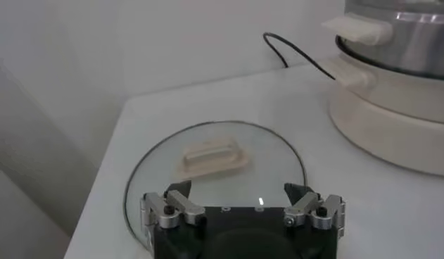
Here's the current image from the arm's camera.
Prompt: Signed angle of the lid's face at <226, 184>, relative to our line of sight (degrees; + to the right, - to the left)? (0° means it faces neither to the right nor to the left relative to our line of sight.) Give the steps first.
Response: Normal (right, down, forward): [-0.13, -0.77, -0.62]
Result: -8

